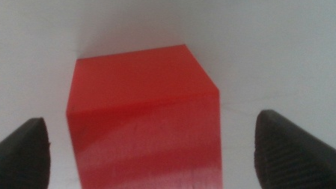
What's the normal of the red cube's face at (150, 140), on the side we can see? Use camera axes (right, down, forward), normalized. [0.18, 0.41, -0.89]
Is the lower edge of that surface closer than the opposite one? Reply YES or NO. NO
